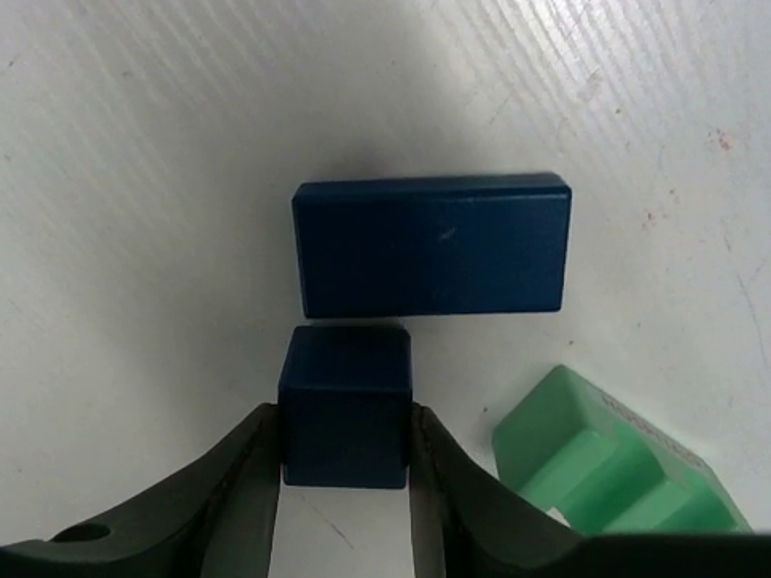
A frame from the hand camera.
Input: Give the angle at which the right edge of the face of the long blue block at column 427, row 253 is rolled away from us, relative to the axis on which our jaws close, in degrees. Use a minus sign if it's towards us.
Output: -2
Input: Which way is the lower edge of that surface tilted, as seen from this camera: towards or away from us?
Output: away
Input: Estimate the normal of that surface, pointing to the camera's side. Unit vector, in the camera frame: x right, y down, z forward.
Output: (-0.02, 0.38, -0.93)
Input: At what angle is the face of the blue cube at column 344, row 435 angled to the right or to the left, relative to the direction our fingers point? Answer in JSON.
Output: {"direction": "left", "degrees": 1}
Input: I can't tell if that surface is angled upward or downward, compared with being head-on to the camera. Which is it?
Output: down
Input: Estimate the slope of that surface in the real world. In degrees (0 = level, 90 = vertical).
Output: 1°
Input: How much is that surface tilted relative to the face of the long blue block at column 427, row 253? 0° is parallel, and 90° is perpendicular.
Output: 1°
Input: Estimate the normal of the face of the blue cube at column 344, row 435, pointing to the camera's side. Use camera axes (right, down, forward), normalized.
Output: (-0.01, 0.39, -0.92)
